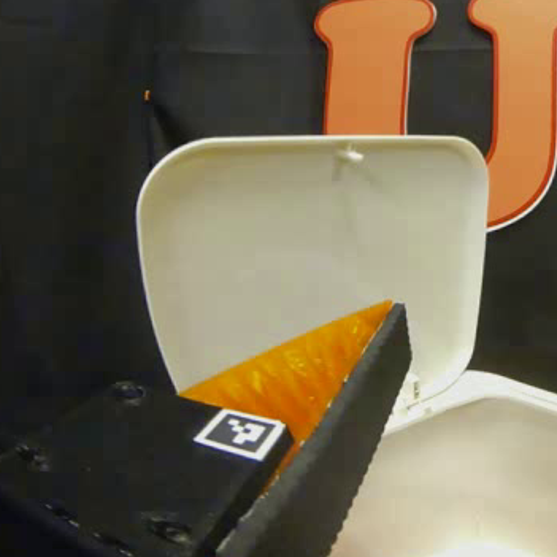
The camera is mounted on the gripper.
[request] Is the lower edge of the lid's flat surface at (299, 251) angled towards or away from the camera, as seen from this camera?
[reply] Away from the camera.
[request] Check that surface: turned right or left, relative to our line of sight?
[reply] Right.
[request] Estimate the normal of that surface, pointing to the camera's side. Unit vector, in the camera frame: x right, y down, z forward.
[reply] [0.47, 0.40, -0.79]
